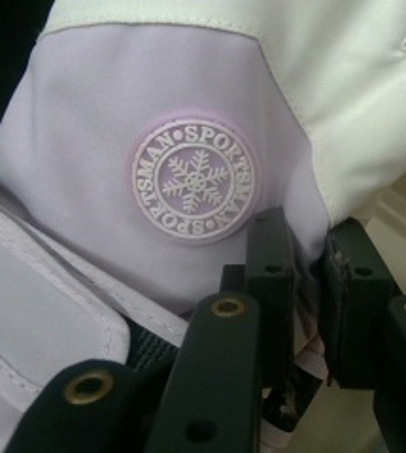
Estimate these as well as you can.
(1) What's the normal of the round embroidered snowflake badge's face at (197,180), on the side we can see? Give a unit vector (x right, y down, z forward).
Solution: x=-0.04, y=0.35, z=-0.94
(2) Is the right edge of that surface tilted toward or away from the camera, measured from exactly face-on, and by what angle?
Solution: 3° toward
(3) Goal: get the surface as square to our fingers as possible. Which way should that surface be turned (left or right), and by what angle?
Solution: turn it 5° left
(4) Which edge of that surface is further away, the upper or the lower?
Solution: lower
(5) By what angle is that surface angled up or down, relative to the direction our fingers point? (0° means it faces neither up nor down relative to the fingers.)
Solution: 4° down
